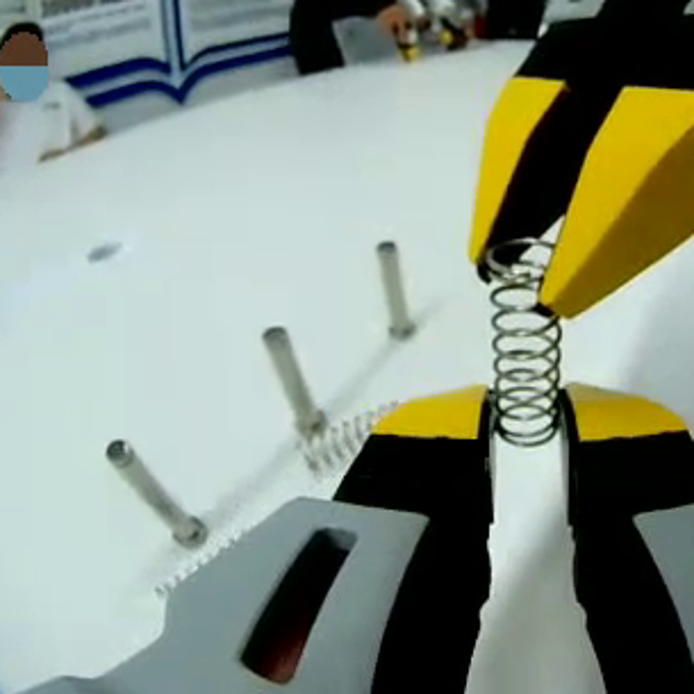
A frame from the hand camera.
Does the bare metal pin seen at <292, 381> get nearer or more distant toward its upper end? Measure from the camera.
Nearer.
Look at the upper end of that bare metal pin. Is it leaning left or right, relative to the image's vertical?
Left.
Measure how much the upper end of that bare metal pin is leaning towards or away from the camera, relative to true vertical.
0°.
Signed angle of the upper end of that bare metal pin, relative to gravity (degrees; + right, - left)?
0
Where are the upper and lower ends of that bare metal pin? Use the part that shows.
<271, 328> and <316, 433>
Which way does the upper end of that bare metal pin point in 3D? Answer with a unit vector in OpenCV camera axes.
[-0.20, -0.75, -0.63]
